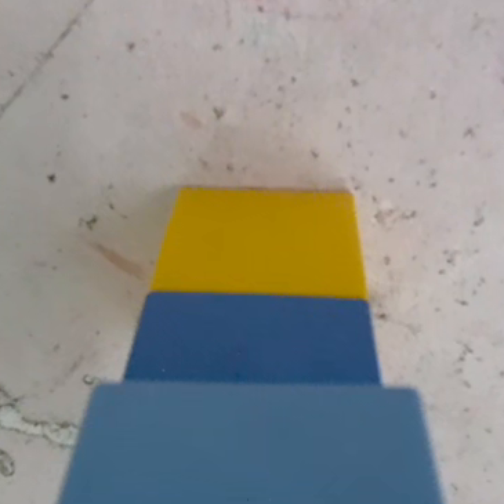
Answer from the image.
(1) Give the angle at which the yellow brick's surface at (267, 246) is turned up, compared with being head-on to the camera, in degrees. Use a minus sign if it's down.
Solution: 63
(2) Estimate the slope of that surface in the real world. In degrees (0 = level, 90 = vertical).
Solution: 87 degrees
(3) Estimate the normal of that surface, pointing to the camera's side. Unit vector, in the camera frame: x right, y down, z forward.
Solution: (0.01, -0.89, -0.46)
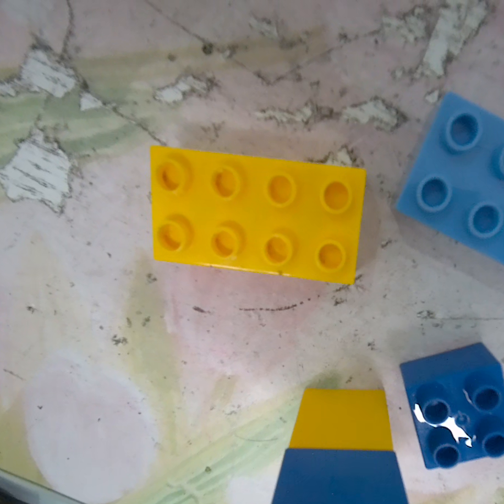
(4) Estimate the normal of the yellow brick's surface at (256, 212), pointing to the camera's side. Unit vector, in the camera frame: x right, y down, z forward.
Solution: (-0.26, 0.13, -0.96)
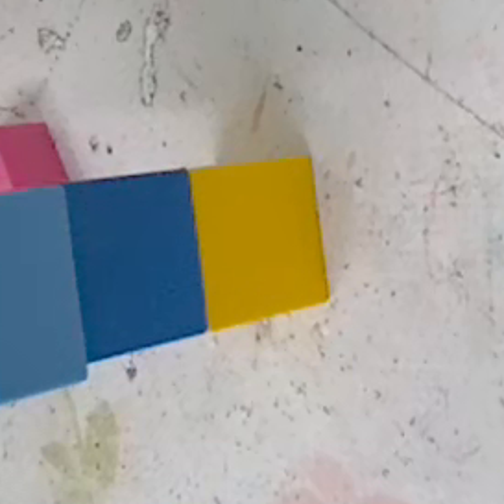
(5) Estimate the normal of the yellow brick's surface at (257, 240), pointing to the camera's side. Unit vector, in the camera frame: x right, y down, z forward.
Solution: (0.72, -0.05, -0.69)
